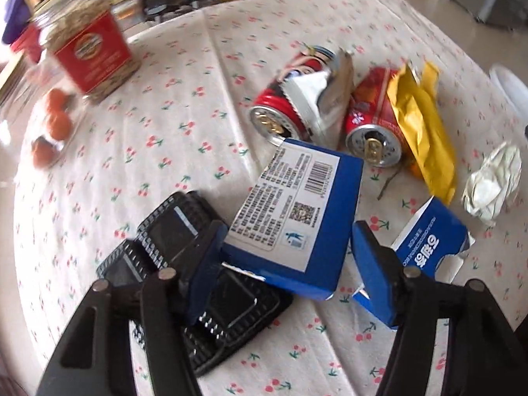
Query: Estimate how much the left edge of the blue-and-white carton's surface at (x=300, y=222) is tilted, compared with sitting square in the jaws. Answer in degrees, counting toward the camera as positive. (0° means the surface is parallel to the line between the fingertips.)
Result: 1
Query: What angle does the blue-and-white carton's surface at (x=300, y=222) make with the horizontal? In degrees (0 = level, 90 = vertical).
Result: 16 degrees.
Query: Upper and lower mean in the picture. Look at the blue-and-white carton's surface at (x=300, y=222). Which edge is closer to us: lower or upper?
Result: The lower edge.
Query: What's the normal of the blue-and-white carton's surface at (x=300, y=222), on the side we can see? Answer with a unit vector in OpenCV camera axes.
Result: [-0.06, -0.54, -0.84]
